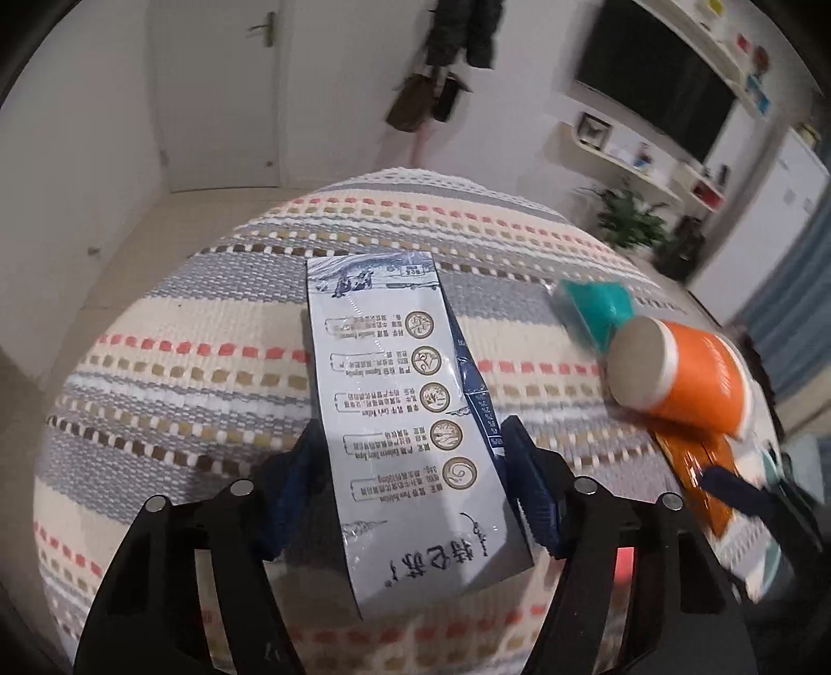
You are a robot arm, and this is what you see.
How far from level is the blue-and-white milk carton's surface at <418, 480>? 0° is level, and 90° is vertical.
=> 3°
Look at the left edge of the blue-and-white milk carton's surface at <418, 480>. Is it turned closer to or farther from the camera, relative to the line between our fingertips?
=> closer to the camera
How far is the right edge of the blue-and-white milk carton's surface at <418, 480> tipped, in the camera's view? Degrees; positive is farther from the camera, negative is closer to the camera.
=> 10
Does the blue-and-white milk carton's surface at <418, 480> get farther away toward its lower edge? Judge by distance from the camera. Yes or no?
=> no
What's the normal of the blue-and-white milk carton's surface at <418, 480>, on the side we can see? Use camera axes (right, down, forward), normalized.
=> [0.16, -0.55, -0.82]
